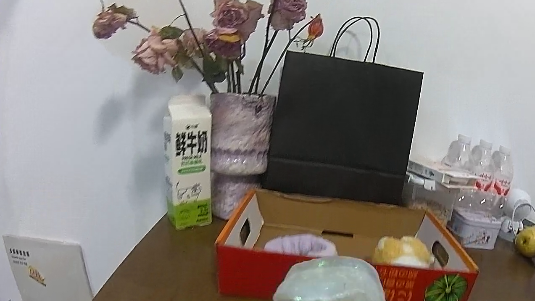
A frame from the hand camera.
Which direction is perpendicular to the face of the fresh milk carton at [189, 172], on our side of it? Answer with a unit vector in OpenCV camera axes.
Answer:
(0.49, 0.17, -0.86)
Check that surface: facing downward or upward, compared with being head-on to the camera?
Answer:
Down.
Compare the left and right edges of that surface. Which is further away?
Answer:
Right.
